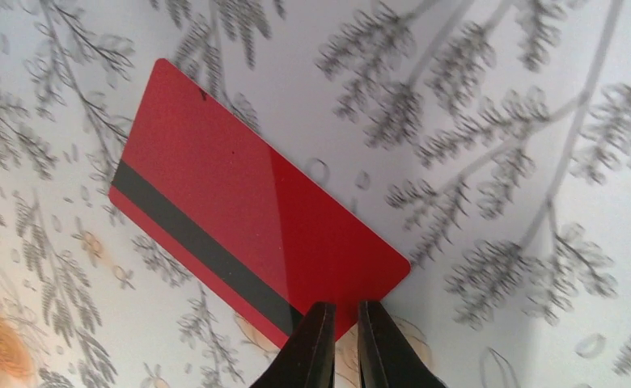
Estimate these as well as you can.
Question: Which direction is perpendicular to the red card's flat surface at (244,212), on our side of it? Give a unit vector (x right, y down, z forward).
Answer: (-0.39, 0.30, -0.87)

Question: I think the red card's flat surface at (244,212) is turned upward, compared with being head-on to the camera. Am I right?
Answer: no

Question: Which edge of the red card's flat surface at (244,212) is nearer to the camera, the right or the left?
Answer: right

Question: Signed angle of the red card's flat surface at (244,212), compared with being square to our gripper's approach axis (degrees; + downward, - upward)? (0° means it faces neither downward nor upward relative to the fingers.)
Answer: -7

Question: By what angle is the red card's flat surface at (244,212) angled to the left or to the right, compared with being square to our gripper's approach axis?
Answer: 17° left

